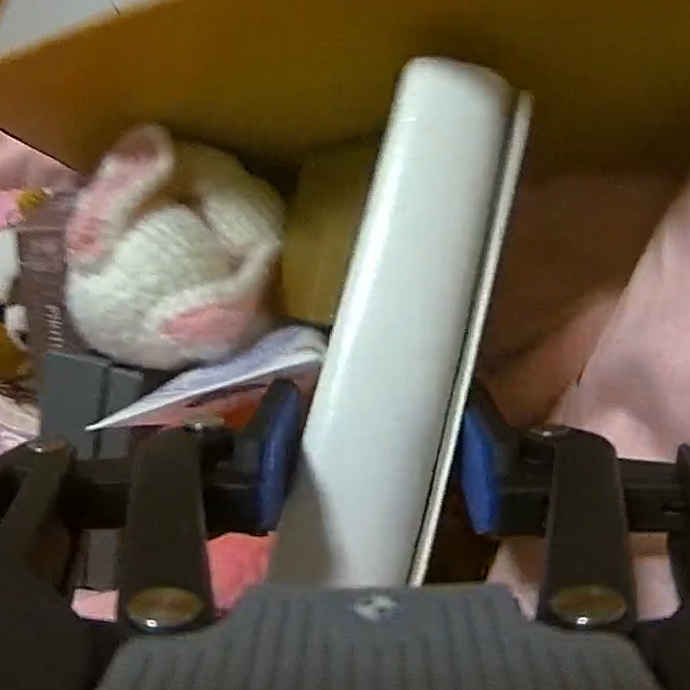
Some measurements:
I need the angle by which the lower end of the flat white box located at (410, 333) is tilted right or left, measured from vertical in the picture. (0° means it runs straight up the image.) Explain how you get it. Ends: lower (337, 596); upper (477, 66)
Result: 15 deg left
